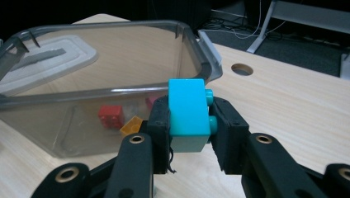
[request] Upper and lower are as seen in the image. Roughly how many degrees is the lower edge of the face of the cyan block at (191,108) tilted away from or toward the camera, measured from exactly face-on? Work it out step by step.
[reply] Normal (right, down, forward): [-0.01, -0.58, -0.82]
Result: 32 degrees toward
